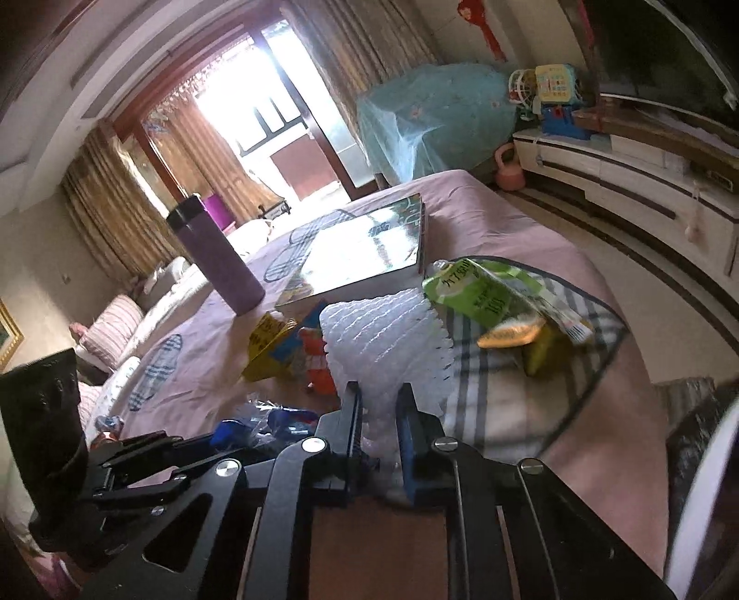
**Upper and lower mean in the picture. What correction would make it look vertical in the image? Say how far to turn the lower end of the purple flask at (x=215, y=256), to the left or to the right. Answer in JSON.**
{"turn": "left", "degrees": 35}

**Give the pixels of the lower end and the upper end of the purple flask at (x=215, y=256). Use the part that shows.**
(x=253, y=308) and (x=179, y=203)

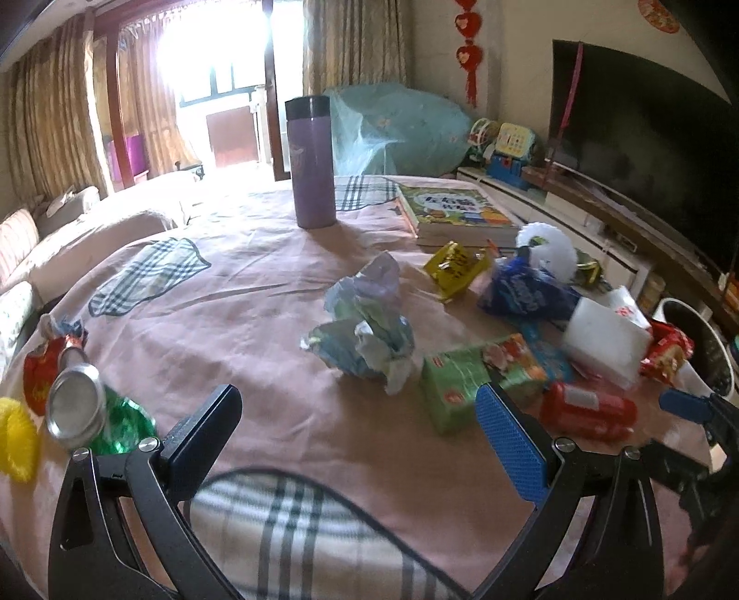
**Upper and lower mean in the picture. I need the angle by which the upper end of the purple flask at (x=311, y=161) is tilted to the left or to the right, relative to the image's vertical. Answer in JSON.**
{"direction": "left", "degrees": 6}

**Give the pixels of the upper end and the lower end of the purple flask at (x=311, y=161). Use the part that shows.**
(x=305, y=96) and (x=318, y=228)

